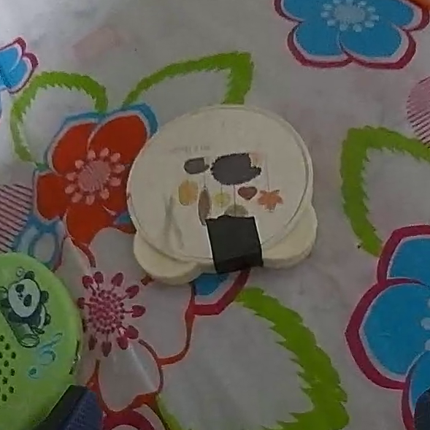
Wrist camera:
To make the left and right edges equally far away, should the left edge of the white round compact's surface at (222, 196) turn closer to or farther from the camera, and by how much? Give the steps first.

Normal (right, down, forward): [-0.18, -0.47, -0.86]
Result: Turn it 11 degrees closer to the camera.

